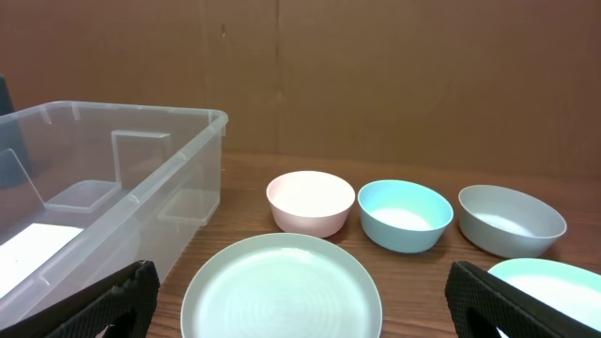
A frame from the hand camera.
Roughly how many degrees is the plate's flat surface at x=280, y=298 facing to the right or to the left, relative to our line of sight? 0°.
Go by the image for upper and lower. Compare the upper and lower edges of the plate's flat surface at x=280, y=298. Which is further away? Upper.
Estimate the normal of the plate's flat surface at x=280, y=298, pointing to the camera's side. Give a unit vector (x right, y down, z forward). [0.03, -0.89, -0.46]
